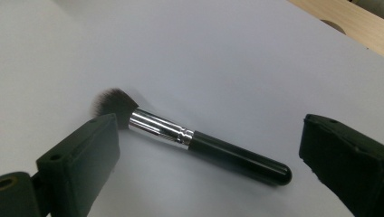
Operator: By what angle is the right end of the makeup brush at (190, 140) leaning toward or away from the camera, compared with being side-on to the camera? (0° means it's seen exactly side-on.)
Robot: Toward the camera by 2°
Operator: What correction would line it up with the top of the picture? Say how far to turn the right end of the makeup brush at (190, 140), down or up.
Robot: Turn it up by 23°
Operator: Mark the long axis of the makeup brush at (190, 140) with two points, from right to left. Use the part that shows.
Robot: (290, 181) and (96, 100)
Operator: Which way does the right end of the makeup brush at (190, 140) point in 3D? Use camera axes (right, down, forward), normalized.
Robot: (0.92, 0.37, -0.08)
